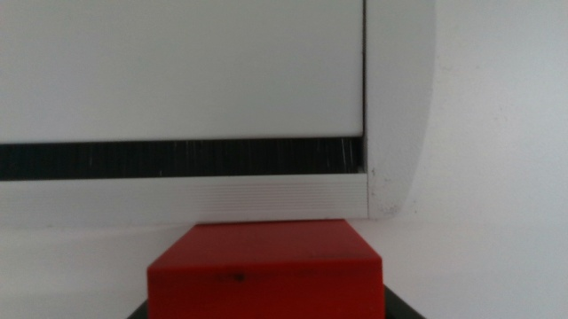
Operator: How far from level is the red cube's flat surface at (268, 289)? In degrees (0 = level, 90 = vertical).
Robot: 8 deg.
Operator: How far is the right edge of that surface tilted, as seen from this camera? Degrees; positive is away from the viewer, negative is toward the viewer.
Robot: 0
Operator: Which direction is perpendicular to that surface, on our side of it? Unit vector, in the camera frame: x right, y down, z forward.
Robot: (0.04, -0.06, -1.00)
